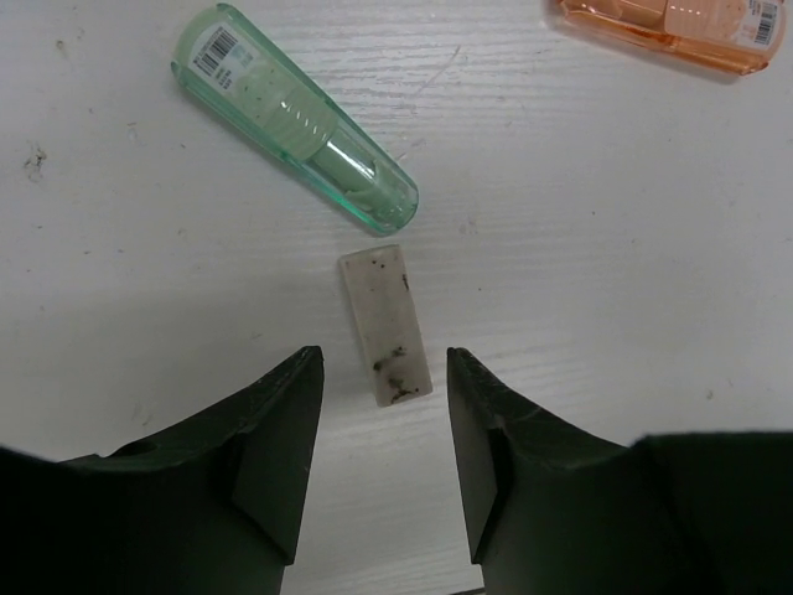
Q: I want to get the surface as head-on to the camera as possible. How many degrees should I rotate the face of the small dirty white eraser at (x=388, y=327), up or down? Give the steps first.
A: Normal (right, down, forward): x=0.14, y=0.14, z=-0.98
Result: turn it 11 degrees up
